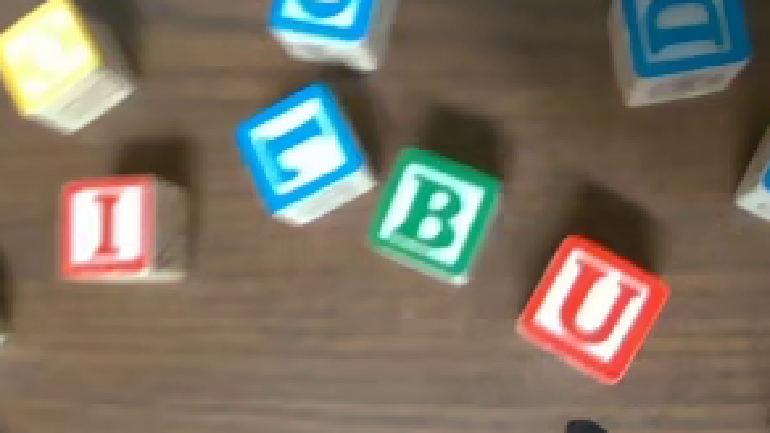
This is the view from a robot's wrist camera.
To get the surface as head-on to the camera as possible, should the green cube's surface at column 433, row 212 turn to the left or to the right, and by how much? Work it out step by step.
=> Normal (right, down, forward): x=-0.16, y=-0.12, z=-0.98
Result: turn it 6° right
